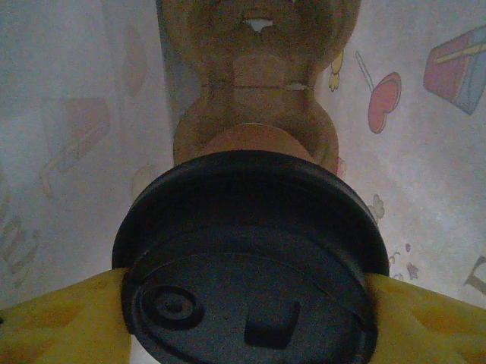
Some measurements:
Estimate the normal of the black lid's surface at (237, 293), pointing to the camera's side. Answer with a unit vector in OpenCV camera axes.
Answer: [-0.08, 0.48, -0.87]
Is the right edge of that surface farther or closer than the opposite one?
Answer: Closer.
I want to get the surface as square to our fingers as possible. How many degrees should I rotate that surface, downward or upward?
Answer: Turn it up by 2°.
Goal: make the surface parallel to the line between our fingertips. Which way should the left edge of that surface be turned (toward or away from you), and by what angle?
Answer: Turn it toward me by 4°.
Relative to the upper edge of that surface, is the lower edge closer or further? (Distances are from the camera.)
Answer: Further.
